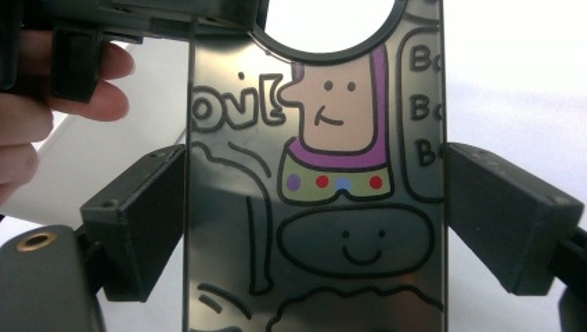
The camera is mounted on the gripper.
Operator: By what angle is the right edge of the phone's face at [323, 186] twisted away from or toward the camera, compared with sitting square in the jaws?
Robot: 2 degrees toward.
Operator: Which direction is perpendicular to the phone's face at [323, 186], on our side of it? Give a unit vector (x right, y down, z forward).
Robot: [-0.02, -0.01, -1.00]
